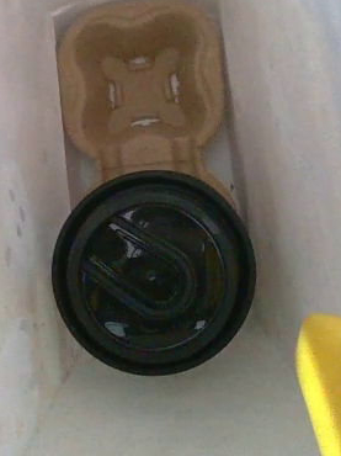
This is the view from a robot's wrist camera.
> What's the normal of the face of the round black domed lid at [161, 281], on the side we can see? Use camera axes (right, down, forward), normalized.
x=-0.03, y=0.12, z=-0.99
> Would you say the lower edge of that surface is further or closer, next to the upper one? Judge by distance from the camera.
further
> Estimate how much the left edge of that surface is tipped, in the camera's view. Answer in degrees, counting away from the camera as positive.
3
